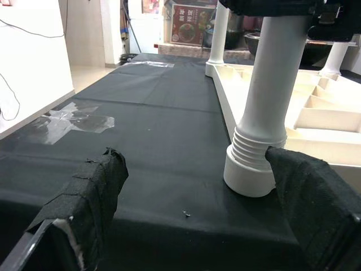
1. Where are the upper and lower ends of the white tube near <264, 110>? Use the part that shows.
<292, 15> and <239, 193>
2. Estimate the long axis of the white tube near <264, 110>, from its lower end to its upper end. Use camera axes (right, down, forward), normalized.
x=0.14, y=-0.90, z=-0.40
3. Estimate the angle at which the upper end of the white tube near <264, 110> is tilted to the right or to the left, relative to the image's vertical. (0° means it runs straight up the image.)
17° right
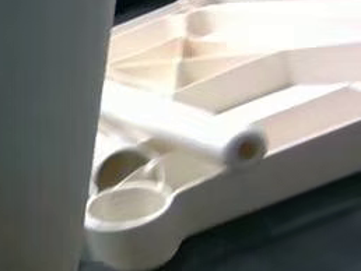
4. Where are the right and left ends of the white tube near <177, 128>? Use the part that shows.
<265, 153> and <97, 105>
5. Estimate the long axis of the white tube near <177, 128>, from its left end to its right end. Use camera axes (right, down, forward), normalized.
x=0.49, y=0.17, z=-0.85
